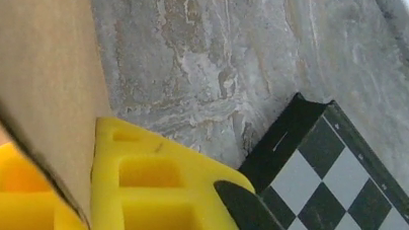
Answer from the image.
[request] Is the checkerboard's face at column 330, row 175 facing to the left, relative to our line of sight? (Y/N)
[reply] N
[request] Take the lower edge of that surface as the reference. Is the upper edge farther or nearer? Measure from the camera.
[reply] nearer
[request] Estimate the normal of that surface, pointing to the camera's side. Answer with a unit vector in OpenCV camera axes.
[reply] [0.54, 0.20, -0.82]
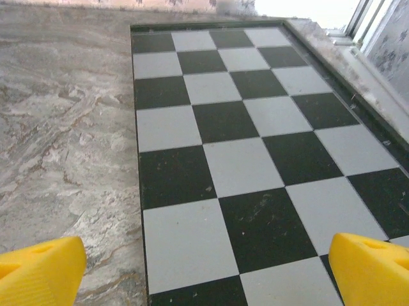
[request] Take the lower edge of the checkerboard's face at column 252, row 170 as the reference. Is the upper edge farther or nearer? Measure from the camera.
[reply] farther
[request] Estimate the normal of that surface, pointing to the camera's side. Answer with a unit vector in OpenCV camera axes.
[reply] [0.05, -0.64, -0.77]
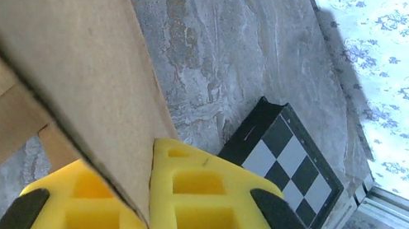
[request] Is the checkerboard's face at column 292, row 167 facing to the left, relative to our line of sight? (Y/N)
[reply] N
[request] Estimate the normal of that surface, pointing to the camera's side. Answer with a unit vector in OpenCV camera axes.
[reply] [0.59, 0.24, -0.78]
